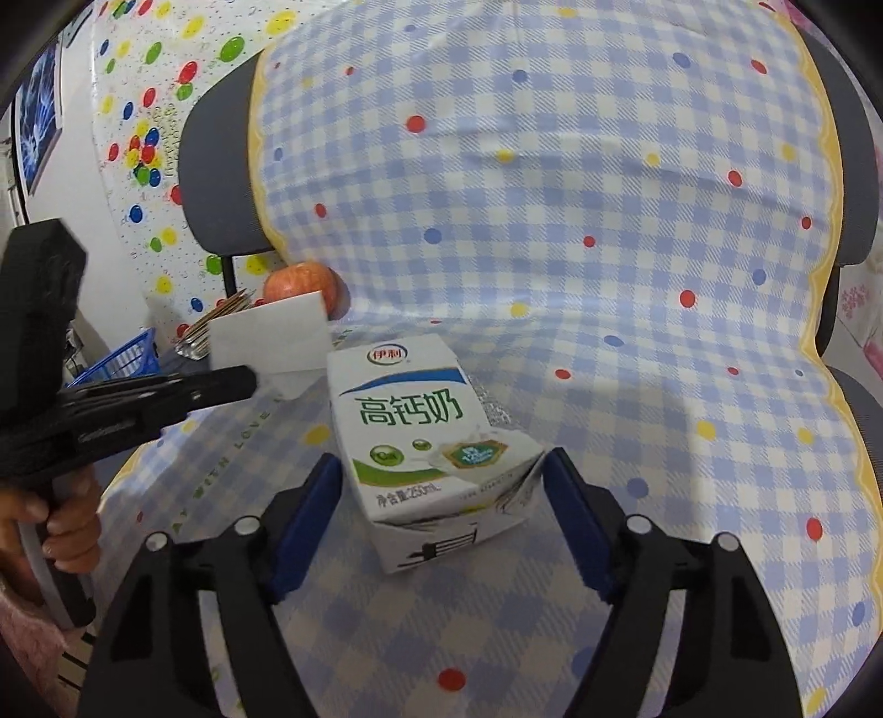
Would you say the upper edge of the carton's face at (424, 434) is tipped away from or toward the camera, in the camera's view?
Away from the camera

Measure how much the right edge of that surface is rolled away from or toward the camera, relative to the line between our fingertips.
0°

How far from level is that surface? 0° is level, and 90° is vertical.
9°

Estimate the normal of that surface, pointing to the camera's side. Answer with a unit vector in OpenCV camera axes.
[0.01, -0.86, -0.50]

